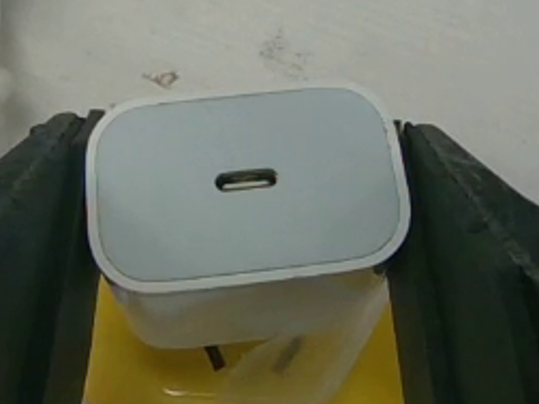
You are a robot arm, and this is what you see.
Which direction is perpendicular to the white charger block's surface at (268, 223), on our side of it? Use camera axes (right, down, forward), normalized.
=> [0.03, -0.21, -0.98]
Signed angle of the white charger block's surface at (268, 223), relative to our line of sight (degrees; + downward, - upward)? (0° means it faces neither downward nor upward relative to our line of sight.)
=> -11
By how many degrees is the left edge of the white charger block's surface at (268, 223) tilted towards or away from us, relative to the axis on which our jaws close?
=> towards us by 1 deg
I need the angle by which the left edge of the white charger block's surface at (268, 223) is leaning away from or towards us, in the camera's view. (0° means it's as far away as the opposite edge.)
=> towards us by 1 deg
